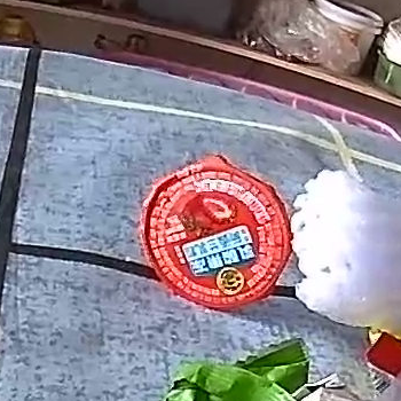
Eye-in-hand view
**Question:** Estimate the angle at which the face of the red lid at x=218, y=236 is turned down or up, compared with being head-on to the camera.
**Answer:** down by 7 degrees

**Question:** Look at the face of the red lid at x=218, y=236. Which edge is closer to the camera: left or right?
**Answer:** right

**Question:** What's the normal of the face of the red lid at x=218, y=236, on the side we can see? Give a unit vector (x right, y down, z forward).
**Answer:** (-0.27, 0.07, -0.96)

